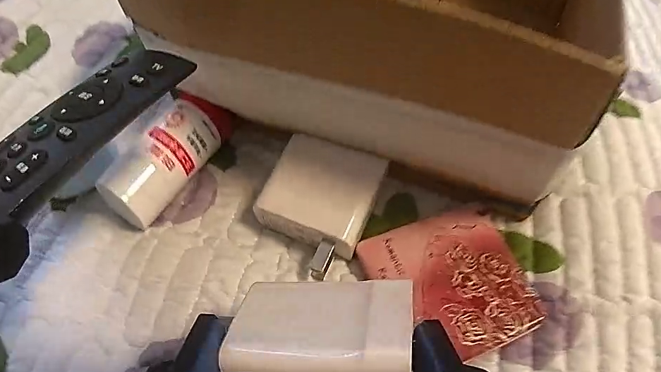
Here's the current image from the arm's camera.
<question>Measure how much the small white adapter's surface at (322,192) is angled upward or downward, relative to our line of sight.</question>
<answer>Up by 27°</answer>
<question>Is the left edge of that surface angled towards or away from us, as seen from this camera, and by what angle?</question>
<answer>Away by 3°</answer>
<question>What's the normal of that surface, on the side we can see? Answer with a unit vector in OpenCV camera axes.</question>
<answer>x=-0.04, y=-0.46, z=-0.89</answer>
